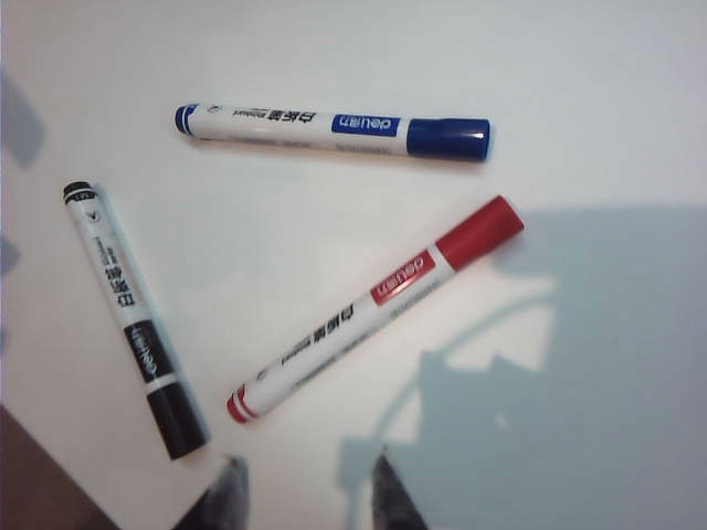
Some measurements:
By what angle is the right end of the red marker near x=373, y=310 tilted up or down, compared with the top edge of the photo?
36° up
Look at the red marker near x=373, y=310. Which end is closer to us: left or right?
the right end
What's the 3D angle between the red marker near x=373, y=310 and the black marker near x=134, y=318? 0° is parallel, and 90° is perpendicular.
85°
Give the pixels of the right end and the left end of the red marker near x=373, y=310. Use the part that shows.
x=512, y=210 and x=230, y=413
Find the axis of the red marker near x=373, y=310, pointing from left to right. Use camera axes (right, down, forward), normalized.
(0.77, -0.58, -0.25)
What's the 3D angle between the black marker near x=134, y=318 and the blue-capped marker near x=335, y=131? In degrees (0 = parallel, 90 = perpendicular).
50°
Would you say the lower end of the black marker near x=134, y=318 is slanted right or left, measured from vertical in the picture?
right
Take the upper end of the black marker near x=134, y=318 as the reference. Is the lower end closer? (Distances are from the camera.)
yes
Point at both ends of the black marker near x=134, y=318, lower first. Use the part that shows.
x=190, y=451 and x=76, y=181
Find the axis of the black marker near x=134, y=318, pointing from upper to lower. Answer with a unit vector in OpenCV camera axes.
(0.46, 0.86, -0.22)
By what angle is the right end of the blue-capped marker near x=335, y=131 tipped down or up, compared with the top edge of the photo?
5° down
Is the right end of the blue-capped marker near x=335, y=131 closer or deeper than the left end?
closer
